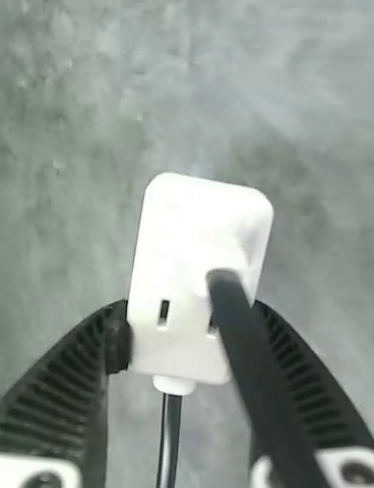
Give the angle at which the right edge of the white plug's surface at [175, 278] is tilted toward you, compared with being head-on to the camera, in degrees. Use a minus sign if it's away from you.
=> 6
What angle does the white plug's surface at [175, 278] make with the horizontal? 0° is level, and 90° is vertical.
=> 5 deg
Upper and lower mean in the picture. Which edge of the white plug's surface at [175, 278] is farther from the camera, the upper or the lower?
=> lower
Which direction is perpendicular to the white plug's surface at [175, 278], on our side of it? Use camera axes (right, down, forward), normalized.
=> (-0.08, 0.23, -0.97)
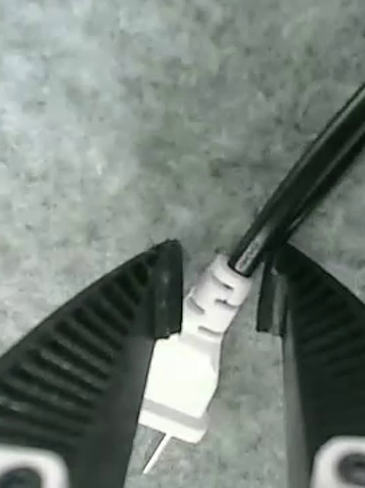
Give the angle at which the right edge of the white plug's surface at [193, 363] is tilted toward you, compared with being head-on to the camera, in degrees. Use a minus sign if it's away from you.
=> 5
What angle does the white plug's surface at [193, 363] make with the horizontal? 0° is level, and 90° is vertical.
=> 4 deg
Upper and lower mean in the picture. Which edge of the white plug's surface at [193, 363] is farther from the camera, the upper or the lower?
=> lower
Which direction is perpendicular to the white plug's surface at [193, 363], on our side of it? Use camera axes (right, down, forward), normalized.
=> (-0.08, 0.58, -0.81)
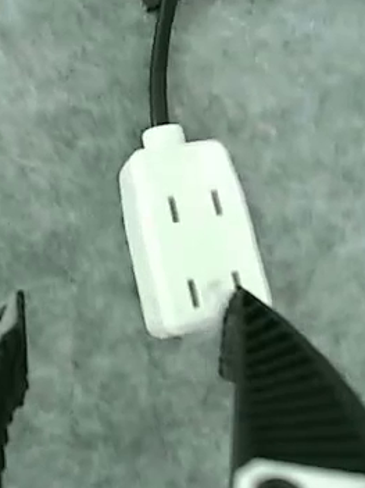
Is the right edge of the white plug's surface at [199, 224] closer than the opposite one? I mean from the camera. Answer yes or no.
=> no
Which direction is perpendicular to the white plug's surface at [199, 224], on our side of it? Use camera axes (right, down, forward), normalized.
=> (0.25, -0.24, -0.94)
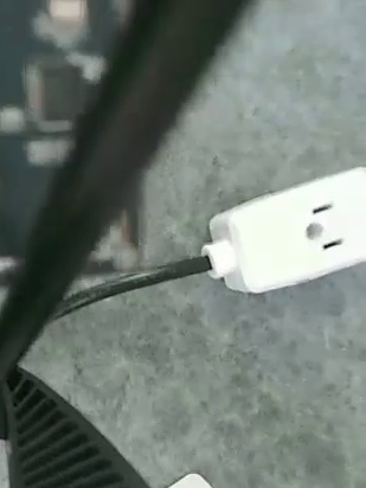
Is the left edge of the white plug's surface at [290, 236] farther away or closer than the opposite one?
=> closer
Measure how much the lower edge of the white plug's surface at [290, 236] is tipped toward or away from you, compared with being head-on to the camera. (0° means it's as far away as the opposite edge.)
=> toward by 1 deg
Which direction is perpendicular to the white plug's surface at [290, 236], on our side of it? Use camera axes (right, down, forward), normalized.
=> (0.33, -0.01, -0.94)
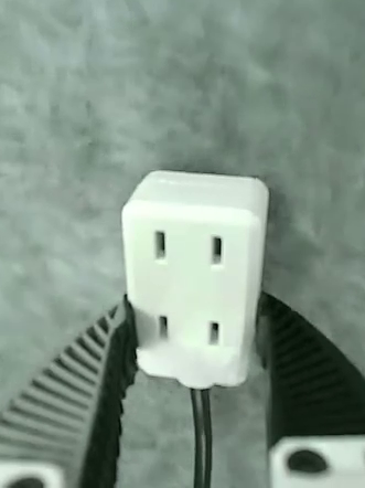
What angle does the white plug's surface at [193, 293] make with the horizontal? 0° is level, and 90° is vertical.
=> 12 deg
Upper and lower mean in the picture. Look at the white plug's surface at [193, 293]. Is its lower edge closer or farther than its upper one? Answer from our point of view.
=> farther
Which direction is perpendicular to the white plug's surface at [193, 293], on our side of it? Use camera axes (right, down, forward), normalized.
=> (-0.21, 0.53, -0.82)
